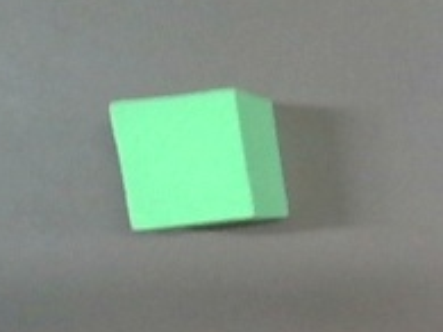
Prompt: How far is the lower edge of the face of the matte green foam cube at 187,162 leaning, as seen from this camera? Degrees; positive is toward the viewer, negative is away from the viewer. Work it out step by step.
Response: Normal (right, down, forward): (-0.32, 0.07, -0.94)
Result: -4

